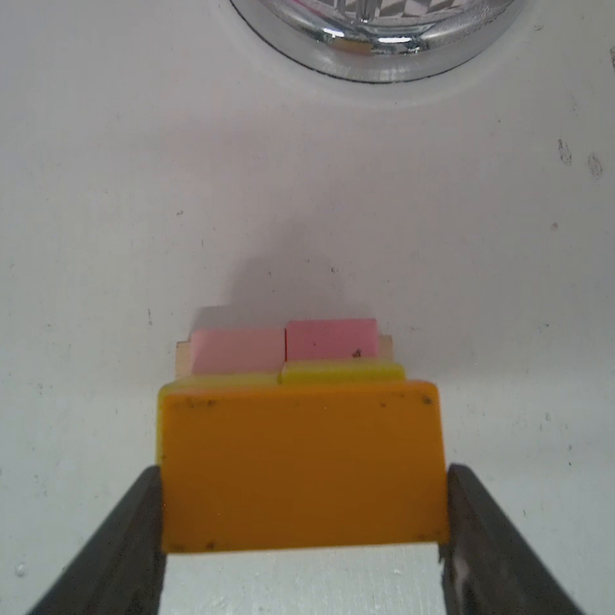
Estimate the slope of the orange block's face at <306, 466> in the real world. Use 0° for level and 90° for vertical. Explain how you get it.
Normal (right, down, forward): (0.02, -0.07, -1.00)
Up: (0.01, -0.06, -1.00)
Result: 1°
